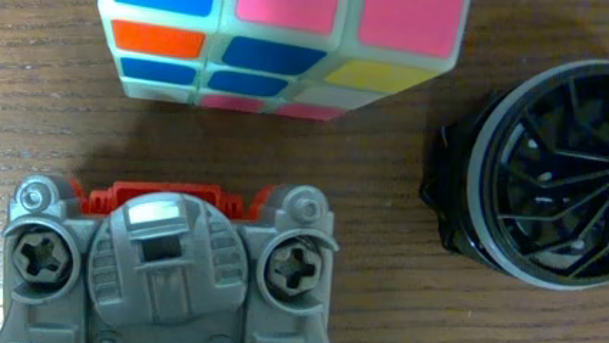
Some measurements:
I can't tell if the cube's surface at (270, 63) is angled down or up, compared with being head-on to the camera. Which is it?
Down
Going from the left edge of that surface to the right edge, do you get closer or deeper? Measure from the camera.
Closer
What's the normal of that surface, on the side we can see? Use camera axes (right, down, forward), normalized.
(-0.15, 0.98, -0.10)
